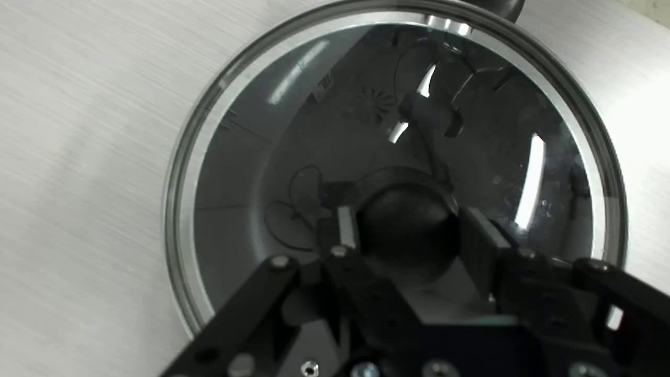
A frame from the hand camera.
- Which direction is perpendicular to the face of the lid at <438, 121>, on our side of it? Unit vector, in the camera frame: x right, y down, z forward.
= (-0.04, 0.06, -1.00)
